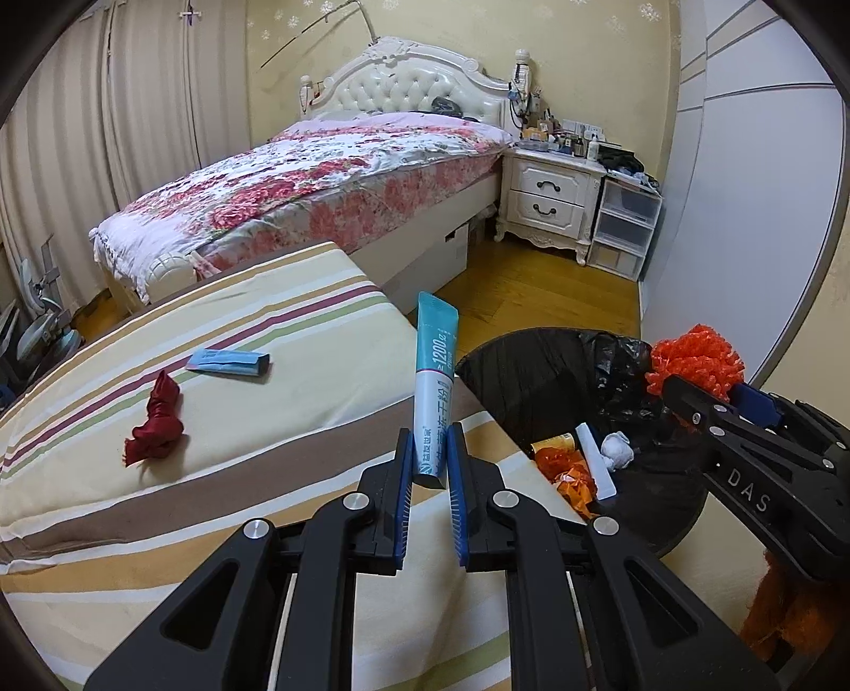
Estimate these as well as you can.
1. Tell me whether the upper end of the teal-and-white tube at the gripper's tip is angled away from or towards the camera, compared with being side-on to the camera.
away from the camera
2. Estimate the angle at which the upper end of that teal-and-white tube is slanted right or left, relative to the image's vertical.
right by 3 degrees
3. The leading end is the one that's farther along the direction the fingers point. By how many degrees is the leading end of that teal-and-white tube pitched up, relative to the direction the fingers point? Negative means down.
34
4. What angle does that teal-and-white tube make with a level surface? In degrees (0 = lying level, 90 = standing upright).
4 degrees
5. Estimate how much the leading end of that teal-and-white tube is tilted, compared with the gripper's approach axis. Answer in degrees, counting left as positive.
-4
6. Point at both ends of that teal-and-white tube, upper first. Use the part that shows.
(439, 293) and (427, 488)
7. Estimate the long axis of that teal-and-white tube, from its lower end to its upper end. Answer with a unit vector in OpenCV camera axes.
[0.07, -0.73, 0.68]
